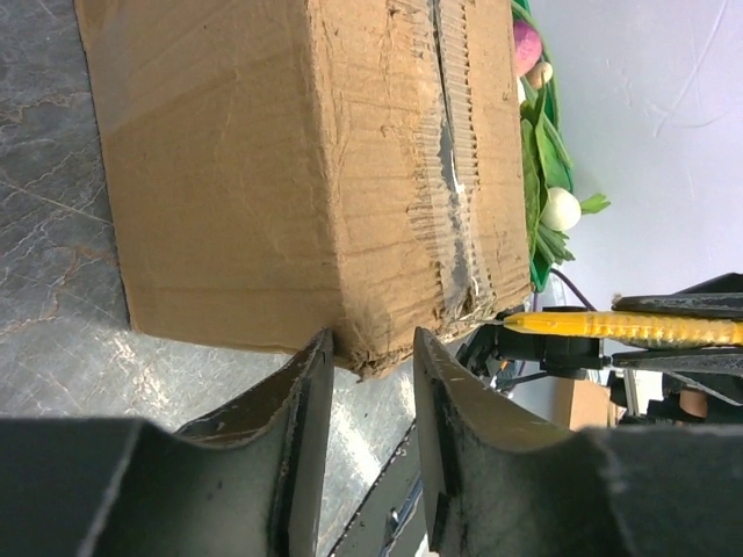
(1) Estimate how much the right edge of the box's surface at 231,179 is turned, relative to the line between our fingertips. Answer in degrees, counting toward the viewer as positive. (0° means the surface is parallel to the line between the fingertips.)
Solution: 39
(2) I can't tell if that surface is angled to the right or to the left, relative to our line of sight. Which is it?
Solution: to the left
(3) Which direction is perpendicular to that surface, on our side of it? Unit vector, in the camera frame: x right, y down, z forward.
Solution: x=-0.65, y=0.18, z=-0.74
